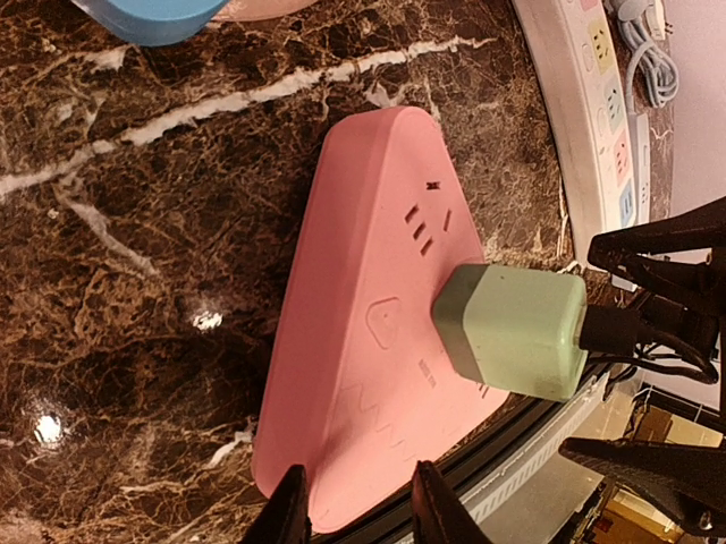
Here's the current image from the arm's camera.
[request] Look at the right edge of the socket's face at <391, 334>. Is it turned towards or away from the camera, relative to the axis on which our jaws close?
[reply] away
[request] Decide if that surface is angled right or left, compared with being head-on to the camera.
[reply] right
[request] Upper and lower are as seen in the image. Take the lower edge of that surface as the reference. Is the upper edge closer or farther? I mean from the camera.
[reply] closer
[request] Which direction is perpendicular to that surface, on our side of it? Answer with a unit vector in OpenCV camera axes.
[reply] (0.70, 0.08, -0.71)
